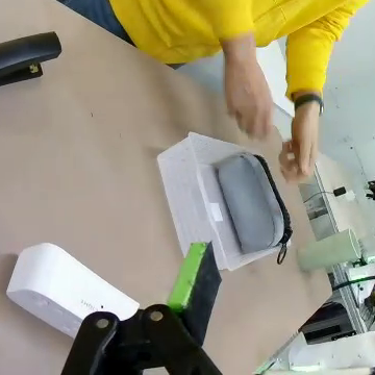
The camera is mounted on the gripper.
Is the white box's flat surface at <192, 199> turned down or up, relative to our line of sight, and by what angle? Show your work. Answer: Normal (right, down, forward): (-0.67, 0.03, -0.74)
Result: 5° down.
